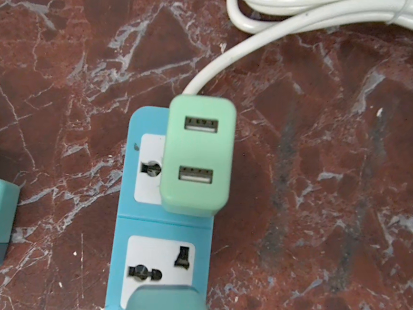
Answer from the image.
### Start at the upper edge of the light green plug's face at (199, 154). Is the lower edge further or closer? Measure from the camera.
Closer.

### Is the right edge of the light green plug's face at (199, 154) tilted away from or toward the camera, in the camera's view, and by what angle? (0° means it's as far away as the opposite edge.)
Away by 3°.

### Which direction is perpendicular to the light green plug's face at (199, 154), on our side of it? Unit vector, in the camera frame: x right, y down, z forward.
x=0.08, y=-0.21, z=-0.98

